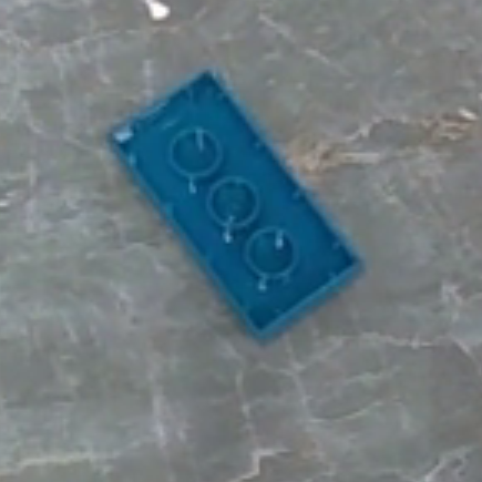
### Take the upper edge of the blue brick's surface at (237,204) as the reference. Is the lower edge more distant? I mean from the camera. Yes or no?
No.

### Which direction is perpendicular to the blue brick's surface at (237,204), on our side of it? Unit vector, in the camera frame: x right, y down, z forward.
(0.01, -0.30, -0.95)

